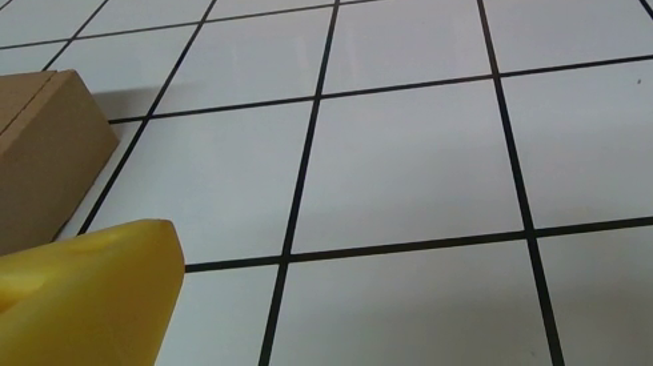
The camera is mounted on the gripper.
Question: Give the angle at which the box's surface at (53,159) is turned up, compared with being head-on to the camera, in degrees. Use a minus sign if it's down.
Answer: 0

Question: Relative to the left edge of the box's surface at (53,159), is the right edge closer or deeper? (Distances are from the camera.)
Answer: deeper

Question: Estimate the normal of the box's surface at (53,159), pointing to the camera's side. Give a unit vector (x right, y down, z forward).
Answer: (0.96, -0.02, -0.28)

